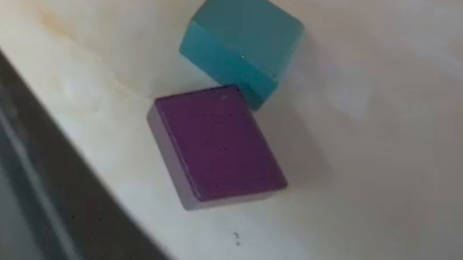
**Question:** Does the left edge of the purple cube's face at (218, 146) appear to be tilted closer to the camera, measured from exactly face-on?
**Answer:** yes

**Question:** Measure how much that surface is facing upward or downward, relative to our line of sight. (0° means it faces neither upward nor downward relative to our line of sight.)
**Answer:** up by 9 degrees

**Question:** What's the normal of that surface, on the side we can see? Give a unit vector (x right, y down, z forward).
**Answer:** (0.21, -0.18, -0.96)

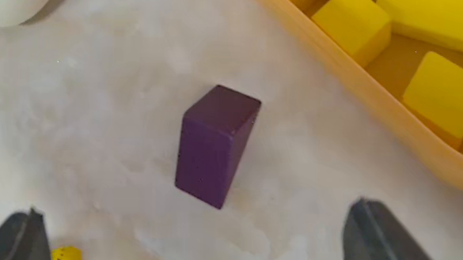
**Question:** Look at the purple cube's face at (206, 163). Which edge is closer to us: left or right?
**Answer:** right

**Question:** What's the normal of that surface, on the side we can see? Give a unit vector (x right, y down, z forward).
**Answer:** (-0.39, 0.40, -0.83)

